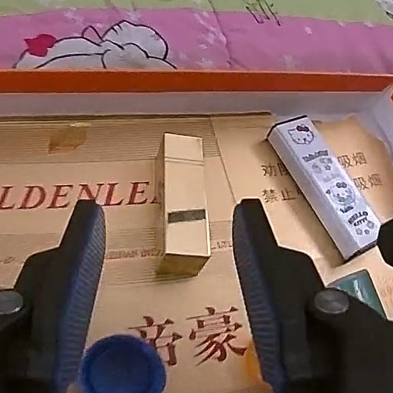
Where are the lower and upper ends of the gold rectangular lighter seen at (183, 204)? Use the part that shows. (186, 275) and (180, 133)
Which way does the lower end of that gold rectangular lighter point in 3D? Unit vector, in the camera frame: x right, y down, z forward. (0.05, 0.86, -0.51)
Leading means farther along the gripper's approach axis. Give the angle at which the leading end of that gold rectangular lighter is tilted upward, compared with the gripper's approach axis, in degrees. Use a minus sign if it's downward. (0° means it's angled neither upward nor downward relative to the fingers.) 31
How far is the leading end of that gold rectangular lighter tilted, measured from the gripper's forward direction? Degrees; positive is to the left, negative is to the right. 1
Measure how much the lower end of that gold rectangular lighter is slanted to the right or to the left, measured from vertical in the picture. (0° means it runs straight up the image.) right by 2°
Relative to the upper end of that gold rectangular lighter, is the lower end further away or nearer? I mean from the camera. nearer
